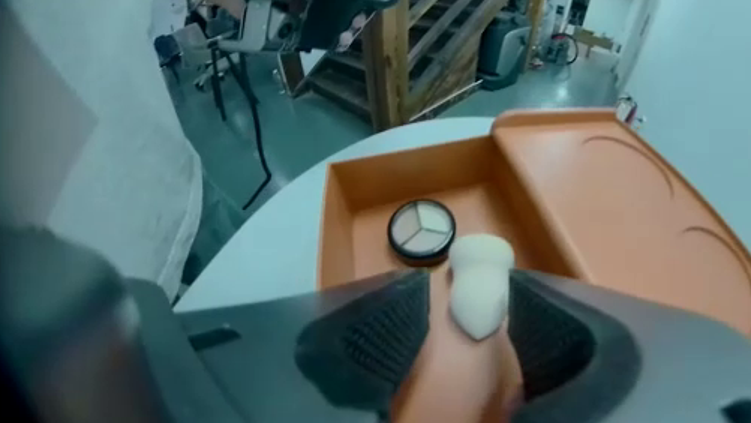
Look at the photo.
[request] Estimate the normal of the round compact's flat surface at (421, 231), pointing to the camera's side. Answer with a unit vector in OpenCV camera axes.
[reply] (-0.26, -0.59, -0.76)
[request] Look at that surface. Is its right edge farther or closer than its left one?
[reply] Closer.
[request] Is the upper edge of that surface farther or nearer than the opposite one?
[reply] Farther.
